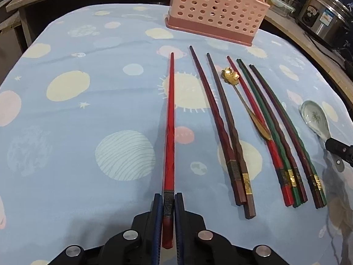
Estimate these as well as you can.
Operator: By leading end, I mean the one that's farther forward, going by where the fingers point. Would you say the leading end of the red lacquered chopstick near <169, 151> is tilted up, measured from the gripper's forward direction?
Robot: Yes.
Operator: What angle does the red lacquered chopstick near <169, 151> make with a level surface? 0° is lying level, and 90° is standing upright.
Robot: 4 deg.
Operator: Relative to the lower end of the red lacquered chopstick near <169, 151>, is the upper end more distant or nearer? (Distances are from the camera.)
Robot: More distant.
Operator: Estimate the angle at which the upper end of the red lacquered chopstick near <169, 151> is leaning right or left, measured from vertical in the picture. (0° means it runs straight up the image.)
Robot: Right by 1 deg.
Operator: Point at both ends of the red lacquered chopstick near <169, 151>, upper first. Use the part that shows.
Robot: <171, 52> and <167, 248>
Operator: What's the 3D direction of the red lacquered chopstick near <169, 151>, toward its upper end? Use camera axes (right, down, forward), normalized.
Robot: x=0.00, y=-0.76, z=0.65
